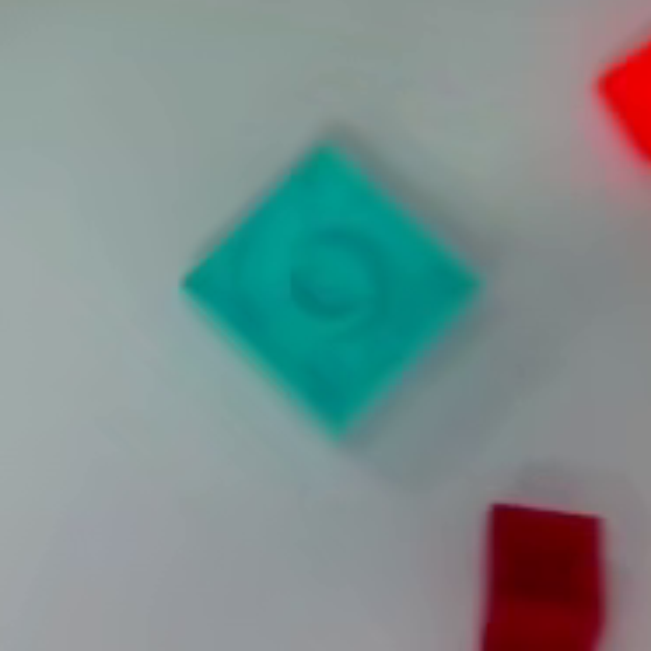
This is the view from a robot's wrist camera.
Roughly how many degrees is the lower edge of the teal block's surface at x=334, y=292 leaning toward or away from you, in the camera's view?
toward me by 14°
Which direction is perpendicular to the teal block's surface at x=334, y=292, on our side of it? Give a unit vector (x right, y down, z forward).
[0.06, -0.22, -0.97]
